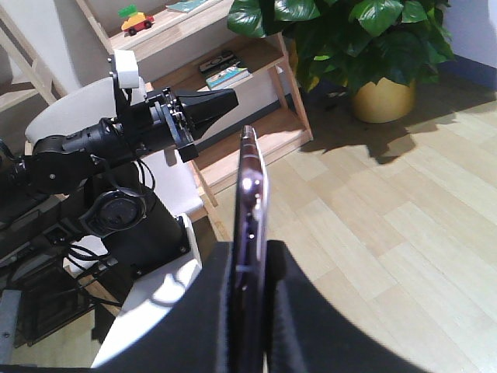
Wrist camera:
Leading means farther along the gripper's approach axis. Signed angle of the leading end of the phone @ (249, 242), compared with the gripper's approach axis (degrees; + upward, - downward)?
36
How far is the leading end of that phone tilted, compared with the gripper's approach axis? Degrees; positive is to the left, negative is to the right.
-2
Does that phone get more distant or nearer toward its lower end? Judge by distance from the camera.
nearer
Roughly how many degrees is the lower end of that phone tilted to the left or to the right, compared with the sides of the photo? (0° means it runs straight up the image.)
left by 2°
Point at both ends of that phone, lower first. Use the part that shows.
(244, 372) and (253, 126)
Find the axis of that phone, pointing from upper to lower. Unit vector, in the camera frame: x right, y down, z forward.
(-0.03, 0.86, -0.52)
